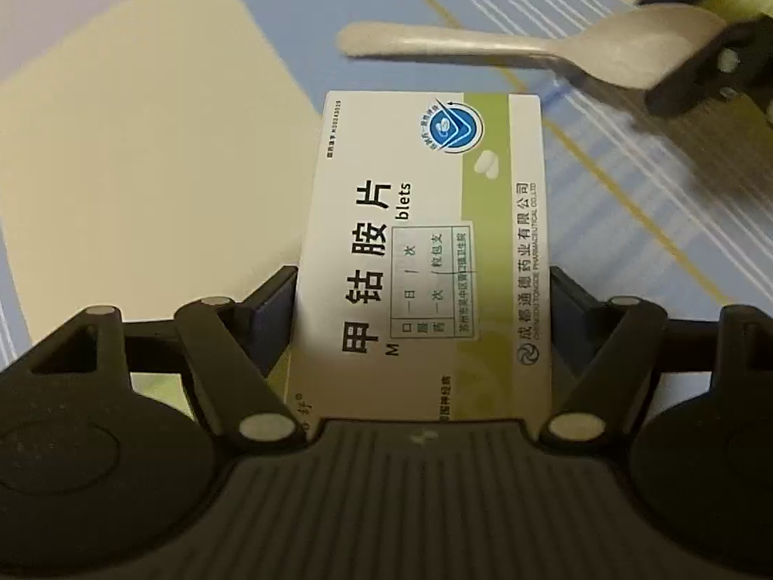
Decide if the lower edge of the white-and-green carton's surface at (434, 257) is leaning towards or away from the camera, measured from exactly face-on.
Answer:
Towards
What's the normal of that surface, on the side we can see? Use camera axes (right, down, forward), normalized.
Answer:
[-0.07, -0.30, -0.95]
